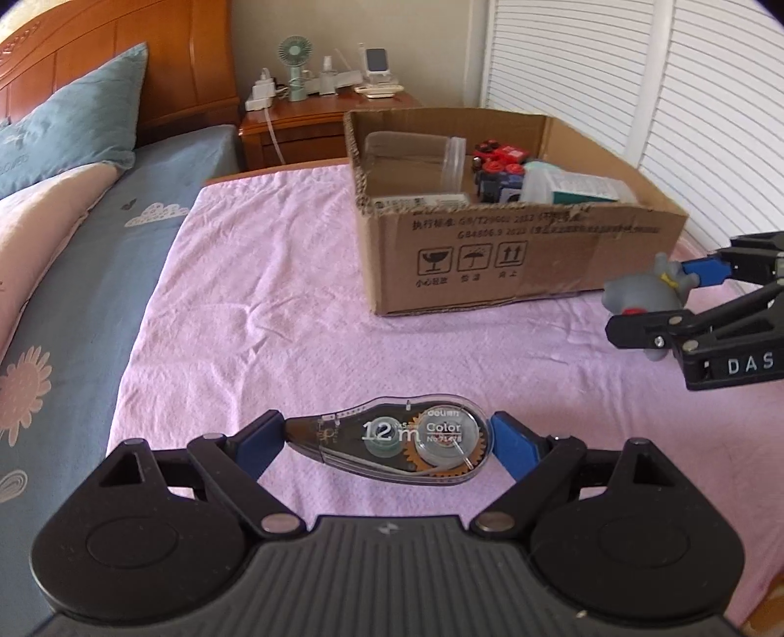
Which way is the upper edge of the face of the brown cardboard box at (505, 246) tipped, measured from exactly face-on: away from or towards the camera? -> towards the camera
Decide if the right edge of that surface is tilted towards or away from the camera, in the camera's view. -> away from the camera
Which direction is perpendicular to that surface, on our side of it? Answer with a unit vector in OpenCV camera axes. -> x=0.17, y=0.72, z=-0.68
